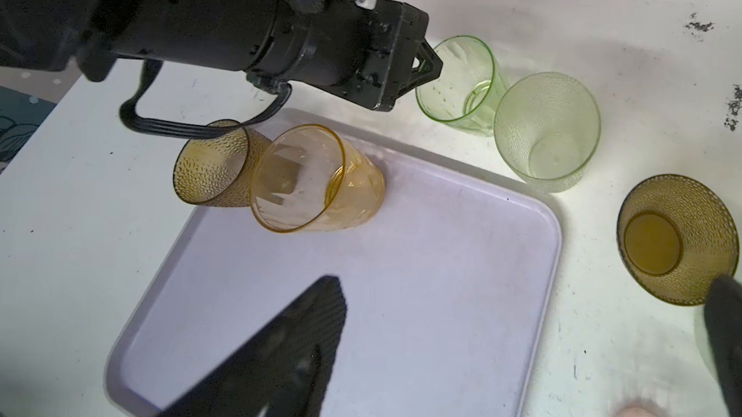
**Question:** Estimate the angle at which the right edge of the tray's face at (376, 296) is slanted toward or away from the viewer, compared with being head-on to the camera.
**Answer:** 28° toward the viewer

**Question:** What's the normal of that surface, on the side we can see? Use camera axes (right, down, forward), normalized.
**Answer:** x=-0.48, y=-0.16, z=-0.86

